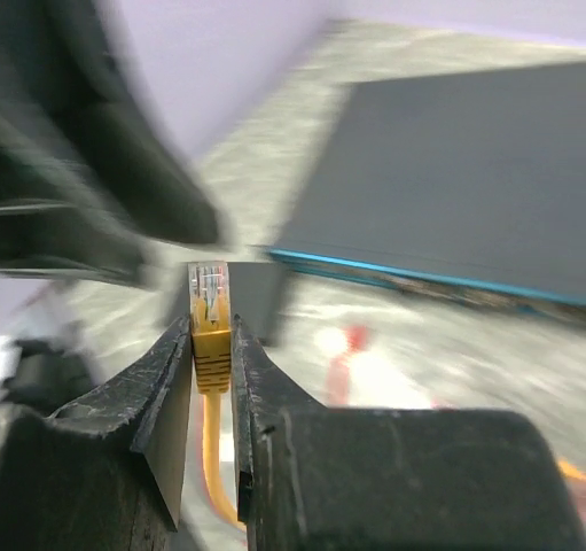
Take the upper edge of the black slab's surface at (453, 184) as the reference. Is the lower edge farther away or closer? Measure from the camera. closer
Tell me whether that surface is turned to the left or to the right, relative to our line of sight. left
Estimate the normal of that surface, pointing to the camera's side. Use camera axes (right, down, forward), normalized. x=-0.36, y=-0.51, z=-0.78
